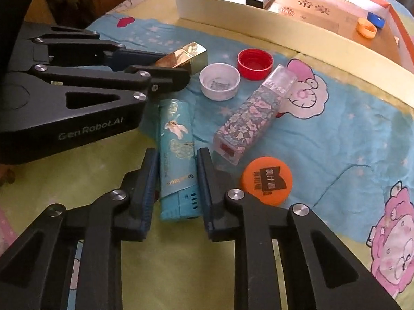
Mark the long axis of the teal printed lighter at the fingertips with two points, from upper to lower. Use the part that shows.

(x=174, y=99) and (x=180, y=220)

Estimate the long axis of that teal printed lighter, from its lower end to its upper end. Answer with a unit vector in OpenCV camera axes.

[-0.13, -0.86, 0.49]

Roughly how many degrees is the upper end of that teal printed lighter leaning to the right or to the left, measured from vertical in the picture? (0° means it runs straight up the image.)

3° to the left.

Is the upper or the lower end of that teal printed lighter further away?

The upper end.

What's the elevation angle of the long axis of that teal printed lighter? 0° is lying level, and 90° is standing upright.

5°.

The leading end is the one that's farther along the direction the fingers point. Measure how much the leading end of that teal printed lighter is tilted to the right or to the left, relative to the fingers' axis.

3° to the left.

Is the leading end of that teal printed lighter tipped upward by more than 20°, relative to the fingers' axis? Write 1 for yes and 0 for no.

1

